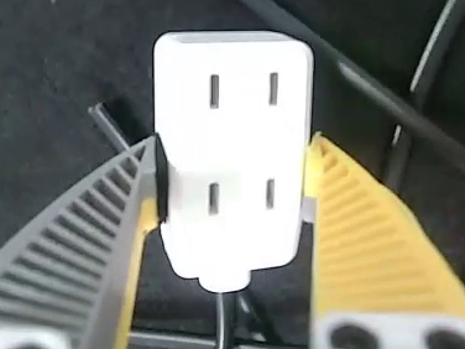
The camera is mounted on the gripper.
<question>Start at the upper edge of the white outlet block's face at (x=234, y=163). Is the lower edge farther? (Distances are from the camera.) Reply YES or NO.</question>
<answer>YES</answer>
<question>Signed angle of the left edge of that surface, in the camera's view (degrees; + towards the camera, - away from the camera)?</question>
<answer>9</answer>
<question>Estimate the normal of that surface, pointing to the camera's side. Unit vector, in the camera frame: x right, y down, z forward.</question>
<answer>x=0.14, y=0.42, z=-0.90</answer>
